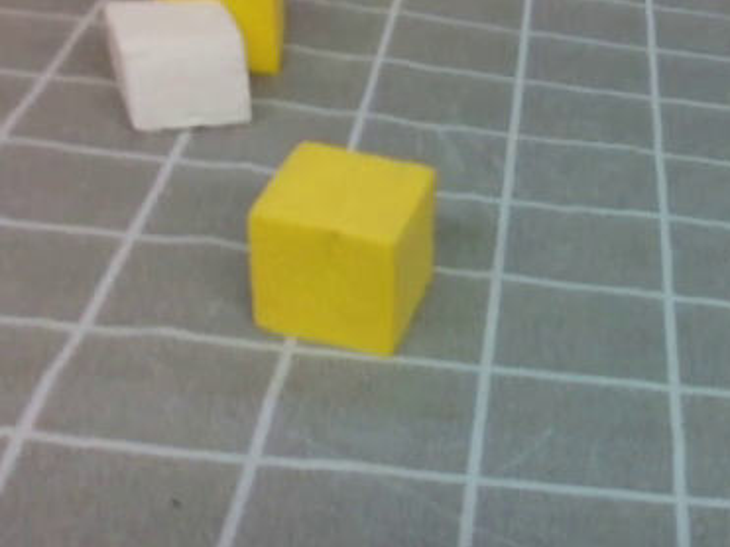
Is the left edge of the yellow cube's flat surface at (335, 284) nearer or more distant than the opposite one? more distant
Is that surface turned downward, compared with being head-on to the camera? yes
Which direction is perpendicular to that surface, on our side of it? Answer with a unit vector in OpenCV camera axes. [-0.30, 0.55, -0.78]
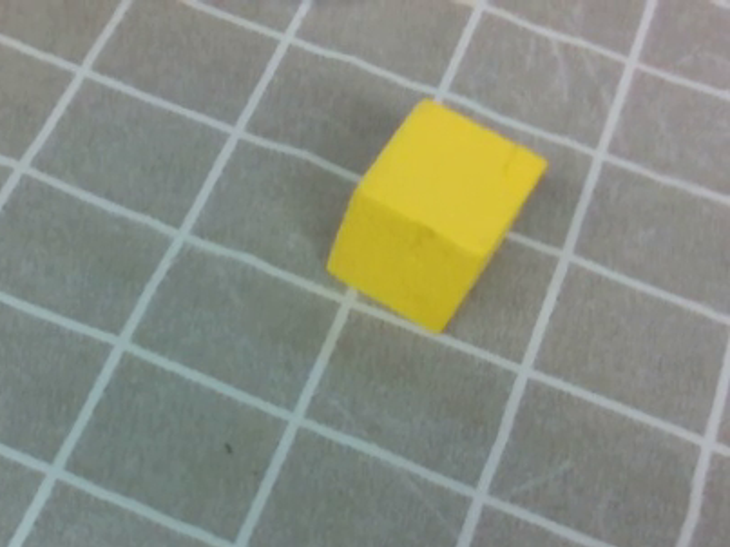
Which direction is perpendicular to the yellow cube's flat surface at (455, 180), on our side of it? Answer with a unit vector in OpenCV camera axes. [0.23, -0.54, -0.81]
